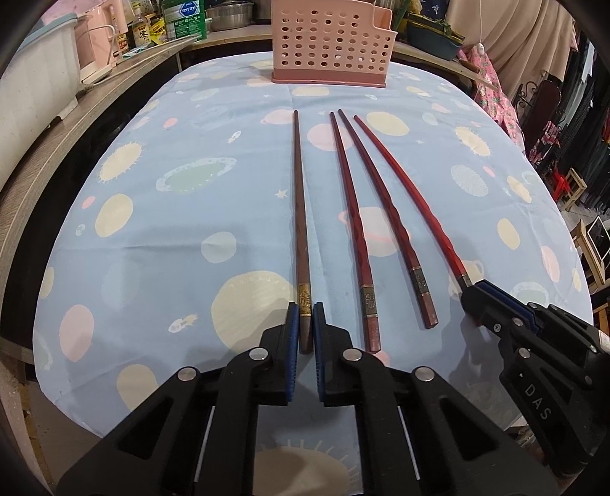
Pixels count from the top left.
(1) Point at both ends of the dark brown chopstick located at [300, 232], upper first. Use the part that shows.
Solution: [295, 110] and [307, 353]
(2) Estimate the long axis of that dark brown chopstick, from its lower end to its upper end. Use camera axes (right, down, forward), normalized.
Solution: x=-0.05, y=-0.87, z=0.50
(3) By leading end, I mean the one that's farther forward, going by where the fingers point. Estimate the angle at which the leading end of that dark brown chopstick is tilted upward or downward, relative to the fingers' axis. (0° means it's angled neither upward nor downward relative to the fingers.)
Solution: up by 45°
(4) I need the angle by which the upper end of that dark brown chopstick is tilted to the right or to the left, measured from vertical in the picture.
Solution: left by 3°
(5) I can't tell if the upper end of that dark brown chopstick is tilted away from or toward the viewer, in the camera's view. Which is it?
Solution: away
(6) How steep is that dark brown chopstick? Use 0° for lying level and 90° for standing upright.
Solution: 1°
